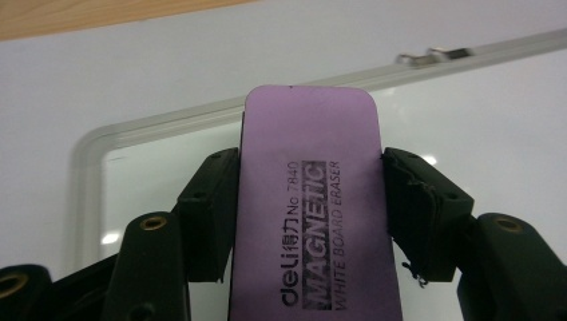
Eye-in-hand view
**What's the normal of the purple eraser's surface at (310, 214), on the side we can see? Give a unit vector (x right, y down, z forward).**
(0.04, -0.41, -0.91)

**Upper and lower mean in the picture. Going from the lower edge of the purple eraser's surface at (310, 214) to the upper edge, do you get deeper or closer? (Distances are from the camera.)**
Deeper

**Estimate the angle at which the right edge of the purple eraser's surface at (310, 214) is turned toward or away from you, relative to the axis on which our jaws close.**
Away from me by 2°

